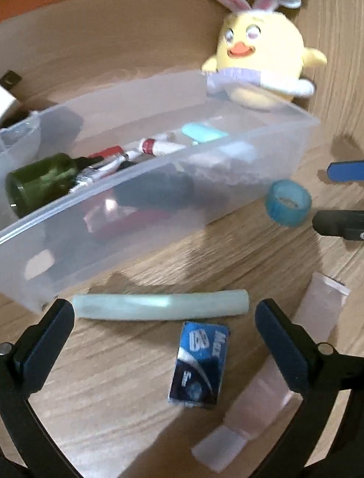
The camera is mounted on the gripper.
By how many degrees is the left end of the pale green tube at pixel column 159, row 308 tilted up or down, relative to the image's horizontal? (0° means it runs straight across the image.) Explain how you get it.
Ends: left column 69, row 307; right column 249, row 301
Result: 2° down
